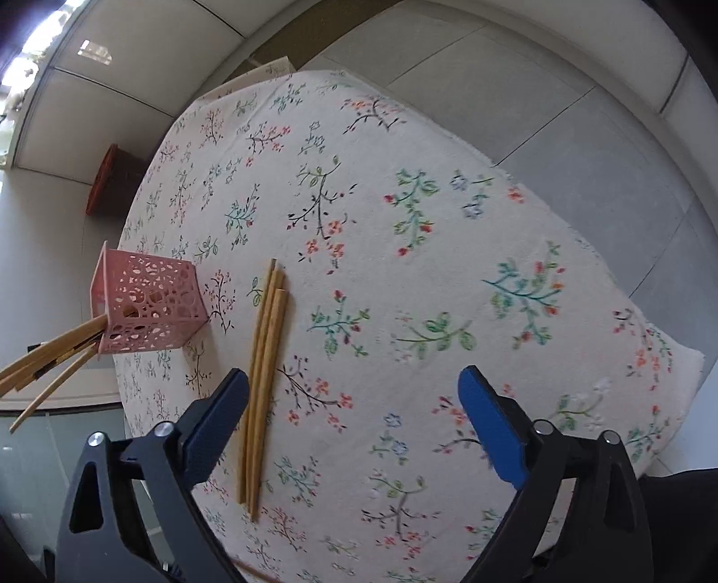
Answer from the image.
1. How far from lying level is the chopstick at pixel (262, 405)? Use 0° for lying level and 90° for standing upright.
0°
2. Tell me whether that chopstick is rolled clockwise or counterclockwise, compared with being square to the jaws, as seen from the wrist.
clockwise
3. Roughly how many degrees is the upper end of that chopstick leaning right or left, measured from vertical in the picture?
right by 7°
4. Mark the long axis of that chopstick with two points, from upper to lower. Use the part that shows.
(282, 289) and (252, 521)
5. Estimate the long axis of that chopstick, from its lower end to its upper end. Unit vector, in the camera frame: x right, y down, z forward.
[0.23, -0.97, -0.02]
